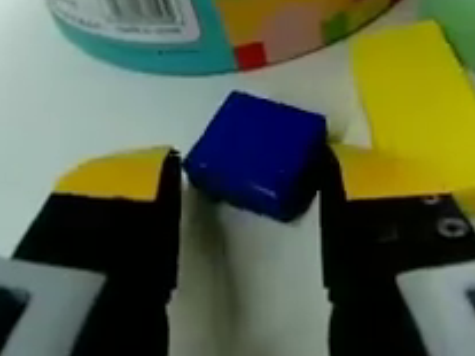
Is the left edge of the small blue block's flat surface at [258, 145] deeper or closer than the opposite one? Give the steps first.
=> Normal (right, down, forward): (-0.17, -0.44, -0.88)
Result: Deeper.
